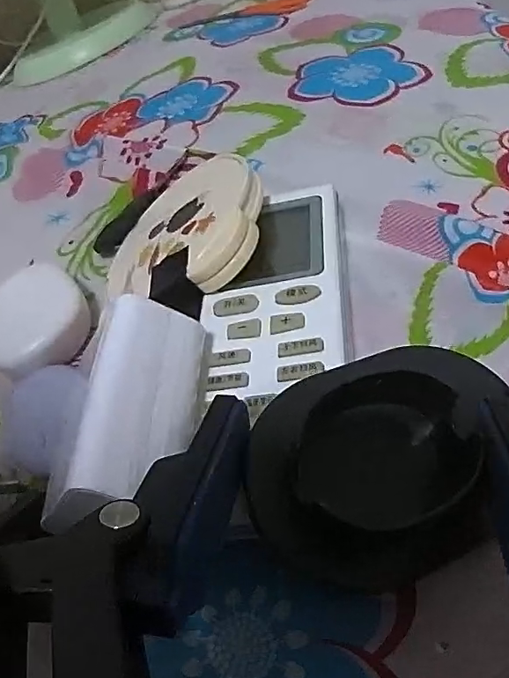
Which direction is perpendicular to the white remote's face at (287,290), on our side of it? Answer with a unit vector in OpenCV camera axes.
[-0.30, -0.62, -0.73]
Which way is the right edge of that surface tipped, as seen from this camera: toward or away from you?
Toward me.
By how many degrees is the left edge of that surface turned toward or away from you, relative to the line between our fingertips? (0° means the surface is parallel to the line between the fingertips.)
9° away from me.
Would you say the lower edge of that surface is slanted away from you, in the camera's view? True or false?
False.
